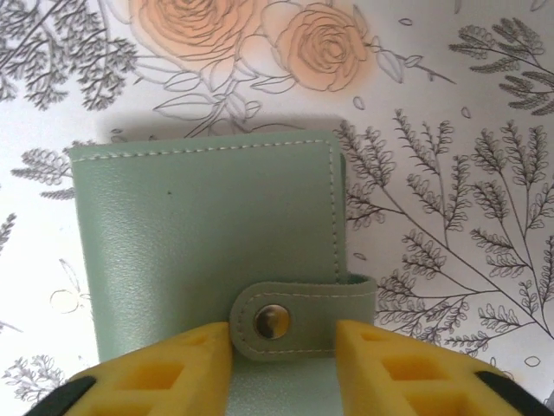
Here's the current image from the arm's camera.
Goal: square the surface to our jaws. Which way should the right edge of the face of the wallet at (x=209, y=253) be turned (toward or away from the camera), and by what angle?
turn it 4° toward the camera
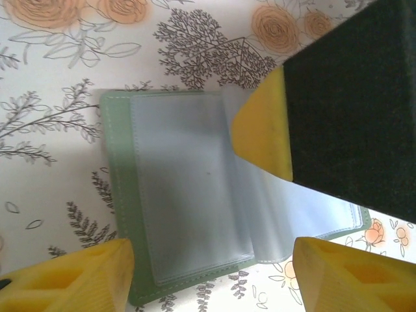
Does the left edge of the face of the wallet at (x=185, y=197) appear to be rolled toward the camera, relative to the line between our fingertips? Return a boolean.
true
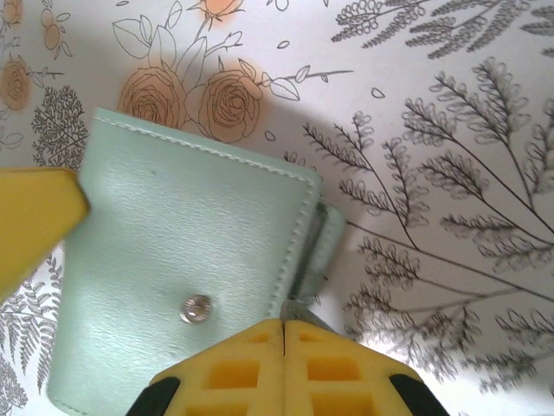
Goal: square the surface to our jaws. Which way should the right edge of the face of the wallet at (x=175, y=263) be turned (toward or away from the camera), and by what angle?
turn it 7° away from the camera
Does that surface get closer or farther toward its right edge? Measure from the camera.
closer
